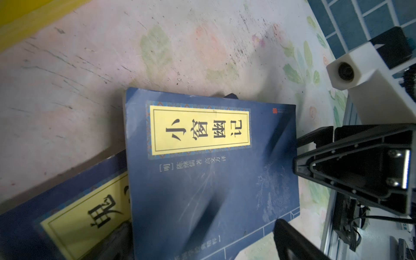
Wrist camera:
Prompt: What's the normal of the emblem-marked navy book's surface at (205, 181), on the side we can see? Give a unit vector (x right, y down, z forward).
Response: [0.56, -0.13, -0.82]

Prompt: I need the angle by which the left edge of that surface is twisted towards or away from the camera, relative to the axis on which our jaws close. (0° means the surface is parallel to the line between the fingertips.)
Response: 31° towards.

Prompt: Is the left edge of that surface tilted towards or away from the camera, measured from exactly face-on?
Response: Towards.

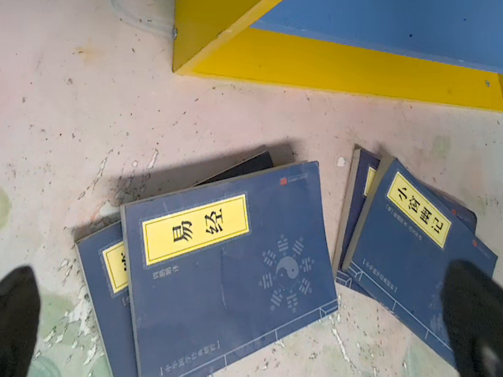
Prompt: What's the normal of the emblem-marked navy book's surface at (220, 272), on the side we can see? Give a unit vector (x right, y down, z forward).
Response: [0.48, 0.06, -0.87]

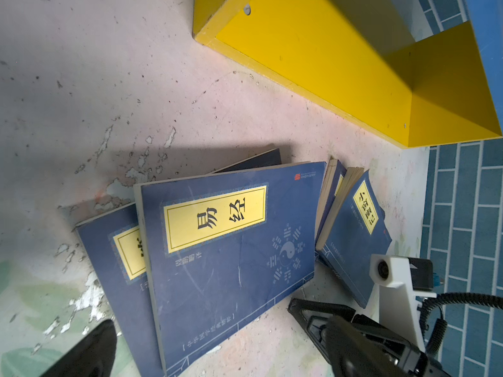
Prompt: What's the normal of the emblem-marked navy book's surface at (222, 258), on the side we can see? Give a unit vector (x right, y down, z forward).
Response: [0.69, 0.11, -0.72]

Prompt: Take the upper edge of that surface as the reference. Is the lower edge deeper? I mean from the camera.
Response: Yep.

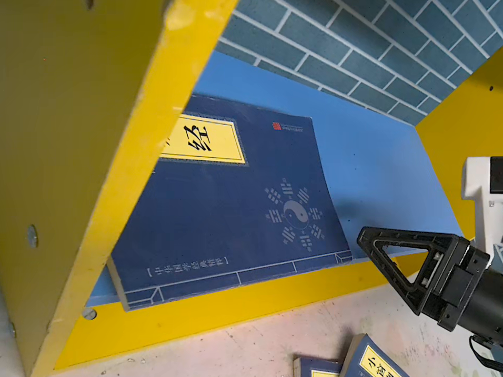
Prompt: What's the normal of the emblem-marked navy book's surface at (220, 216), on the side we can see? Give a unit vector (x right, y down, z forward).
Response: [0.52, -0.45, -0.73]

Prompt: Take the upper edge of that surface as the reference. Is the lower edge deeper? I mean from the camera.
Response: Nope.

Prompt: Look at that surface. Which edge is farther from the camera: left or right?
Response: Right.

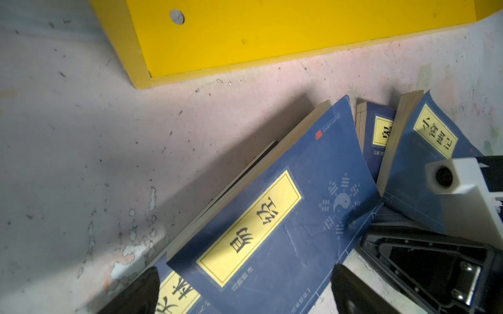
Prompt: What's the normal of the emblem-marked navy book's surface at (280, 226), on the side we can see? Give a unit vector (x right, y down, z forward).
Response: [0.43, 0.04, -0.90]

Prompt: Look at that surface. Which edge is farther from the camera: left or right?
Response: Right.

